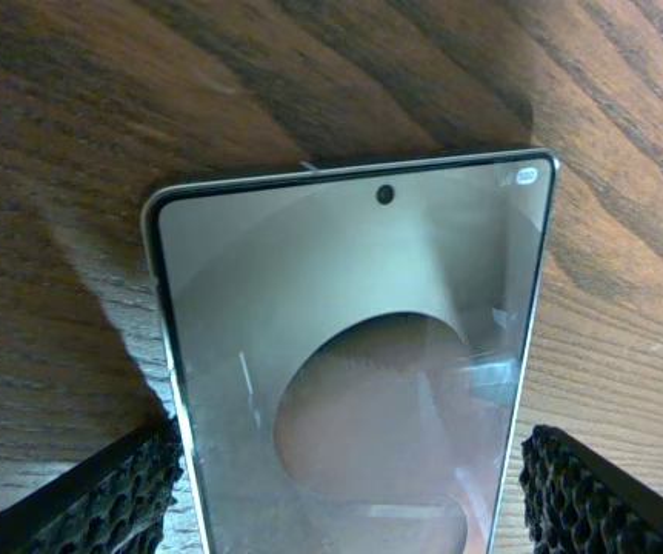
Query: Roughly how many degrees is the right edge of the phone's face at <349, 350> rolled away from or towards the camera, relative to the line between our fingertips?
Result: away by 25°
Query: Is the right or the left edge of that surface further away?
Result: right
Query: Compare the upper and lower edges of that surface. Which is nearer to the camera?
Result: upper
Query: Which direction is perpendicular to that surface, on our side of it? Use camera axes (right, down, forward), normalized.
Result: (0.38, 0.37, -0.85)
